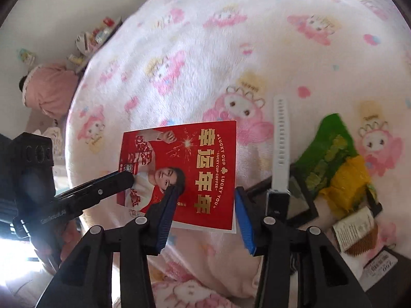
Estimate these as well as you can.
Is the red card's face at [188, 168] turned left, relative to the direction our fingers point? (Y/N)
Y
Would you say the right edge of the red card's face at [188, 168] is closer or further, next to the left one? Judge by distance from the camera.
Closer.
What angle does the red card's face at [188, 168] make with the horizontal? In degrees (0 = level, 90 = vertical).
3 degrees.
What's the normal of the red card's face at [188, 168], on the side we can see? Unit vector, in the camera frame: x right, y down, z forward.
x=-0.31, y=-0.17, z=-0.94
